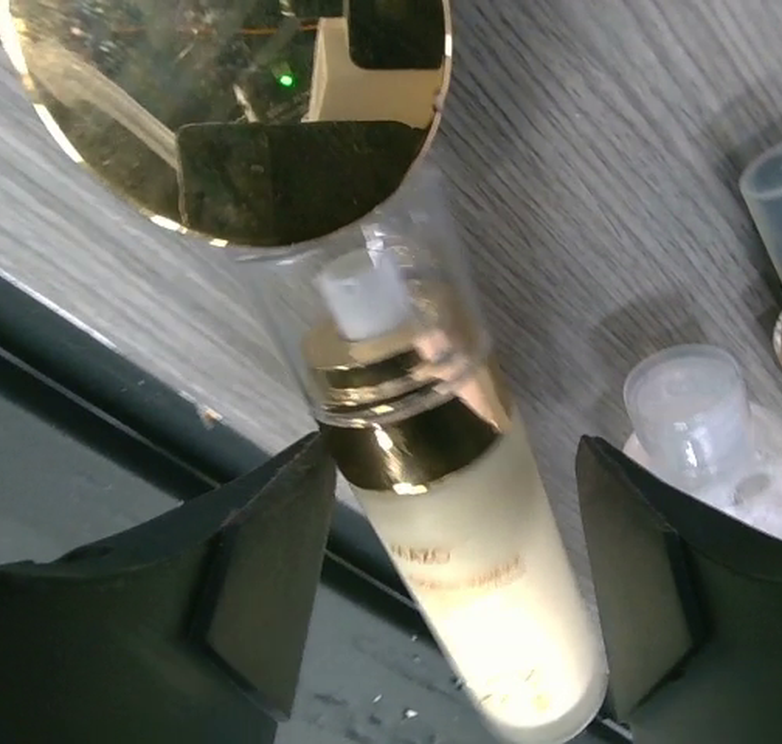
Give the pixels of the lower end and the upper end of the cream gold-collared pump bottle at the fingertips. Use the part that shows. (563, 741) and (333, 203)
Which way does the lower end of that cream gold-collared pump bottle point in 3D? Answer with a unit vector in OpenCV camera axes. [0.36, 0.84, 0.41]
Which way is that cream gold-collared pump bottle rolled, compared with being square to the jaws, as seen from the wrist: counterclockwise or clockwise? CCW
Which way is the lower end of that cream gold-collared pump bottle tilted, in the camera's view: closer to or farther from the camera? Farther
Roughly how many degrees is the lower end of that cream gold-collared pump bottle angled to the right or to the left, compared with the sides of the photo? 23 degrees right
